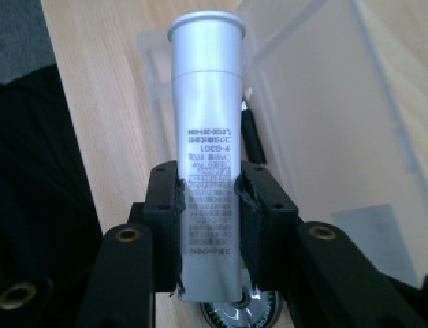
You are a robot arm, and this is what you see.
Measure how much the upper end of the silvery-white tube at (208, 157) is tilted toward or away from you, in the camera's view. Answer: away by 3 deg
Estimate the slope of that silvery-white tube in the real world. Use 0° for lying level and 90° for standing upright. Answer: 10 deg
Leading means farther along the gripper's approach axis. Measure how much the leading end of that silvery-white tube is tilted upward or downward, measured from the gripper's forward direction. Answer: up by 71 deg
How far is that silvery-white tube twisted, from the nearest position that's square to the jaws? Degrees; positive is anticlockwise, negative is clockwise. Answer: 2
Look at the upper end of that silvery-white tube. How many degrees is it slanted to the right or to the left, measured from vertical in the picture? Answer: left by 2 deg
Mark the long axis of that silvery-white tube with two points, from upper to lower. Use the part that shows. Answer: (203, 11) and (213, 301)
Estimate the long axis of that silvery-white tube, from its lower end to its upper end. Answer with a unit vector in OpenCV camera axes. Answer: x=-0.03, y=-1.00, z=0.02
